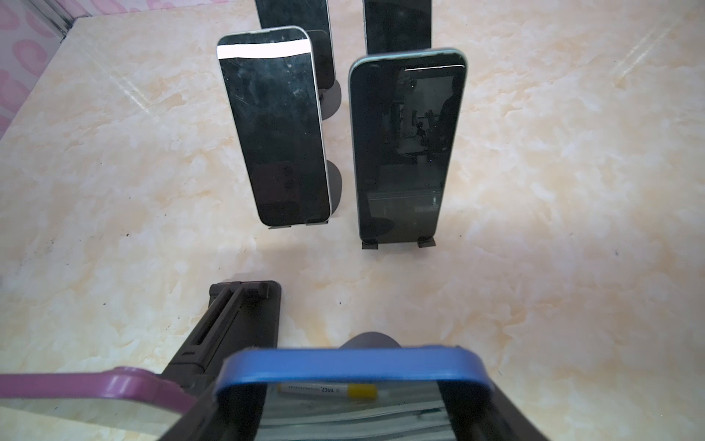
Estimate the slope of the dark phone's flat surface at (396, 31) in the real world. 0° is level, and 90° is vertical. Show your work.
Normal (right, down, forward): x=0.01, y=0.31, z=-0.95
Up: x=-0.08, y=-0.38, z=-0.92
Result: 41°.

